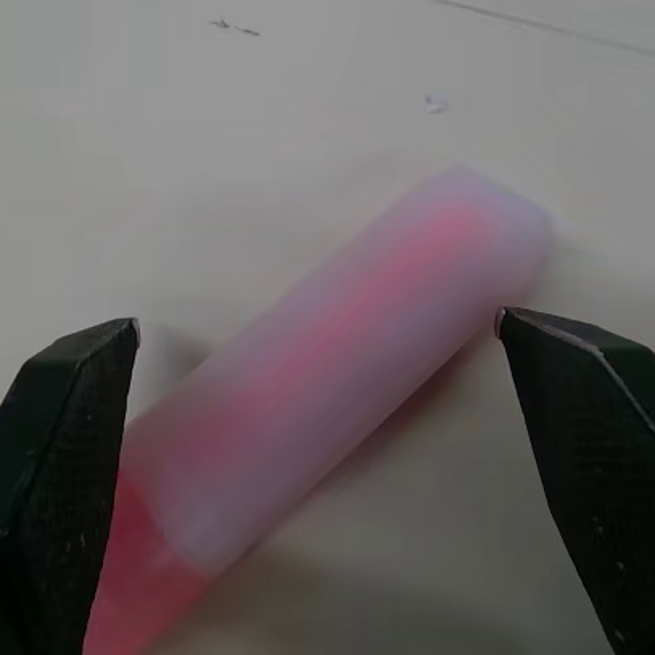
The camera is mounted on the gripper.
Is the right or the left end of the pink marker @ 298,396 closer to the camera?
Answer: Left
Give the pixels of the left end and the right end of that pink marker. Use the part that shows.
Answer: 63,623 and 514,185
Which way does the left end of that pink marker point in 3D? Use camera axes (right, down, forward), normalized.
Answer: [-0.69, 0.66, -0.28]
